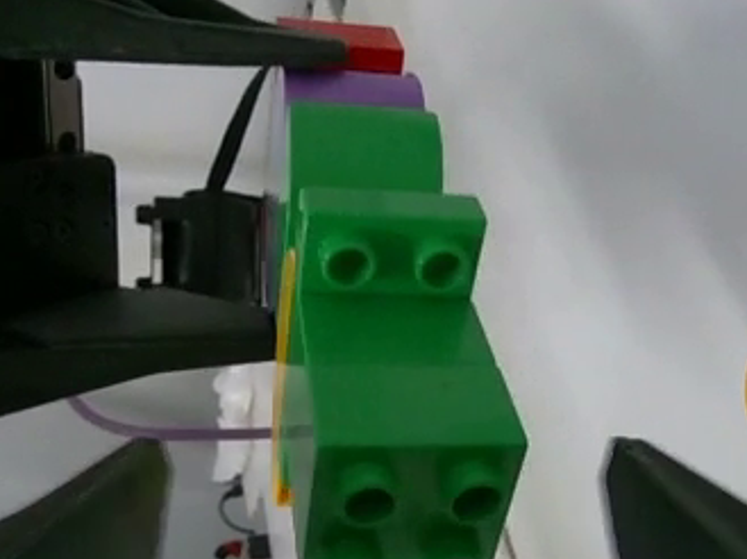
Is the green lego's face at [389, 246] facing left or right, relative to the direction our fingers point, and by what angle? 3° right
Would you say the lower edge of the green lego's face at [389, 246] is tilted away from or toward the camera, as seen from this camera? Away from the camera
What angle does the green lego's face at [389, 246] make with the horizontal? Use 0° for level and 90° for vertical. 76°
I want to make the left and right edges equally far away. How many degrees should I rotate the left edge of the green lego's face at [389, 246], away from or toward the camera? Turn it 3° away from the camera
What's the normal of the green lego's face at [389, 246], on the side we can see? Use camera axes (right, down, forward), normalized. [0.03, 0.51, -0.86]
